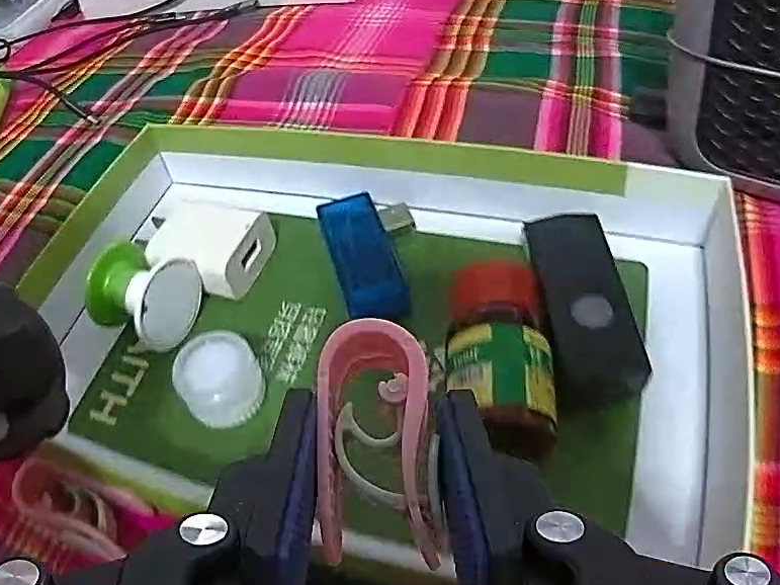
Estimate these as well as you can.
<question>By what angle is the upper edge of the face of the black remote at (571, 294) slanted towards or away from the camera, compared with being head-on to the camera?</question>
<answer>Away by 37°.</answer>
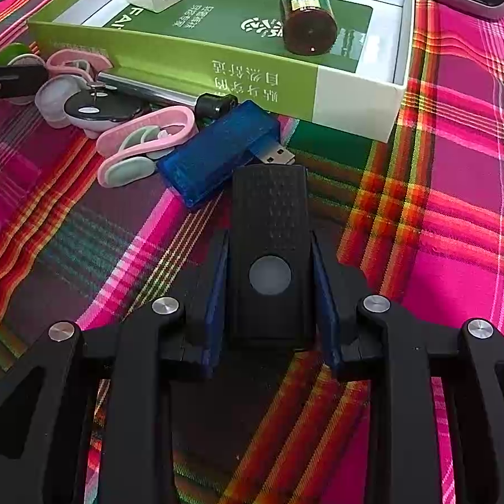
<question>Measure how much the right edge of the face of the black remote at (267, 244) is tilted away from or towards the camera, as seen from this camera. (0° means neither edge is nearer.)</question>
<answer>Towards by 3°.</answer>
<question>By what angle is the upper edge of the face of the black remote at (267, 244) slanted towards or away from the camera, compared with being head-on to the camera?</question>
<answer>Away by 21°.</answer>
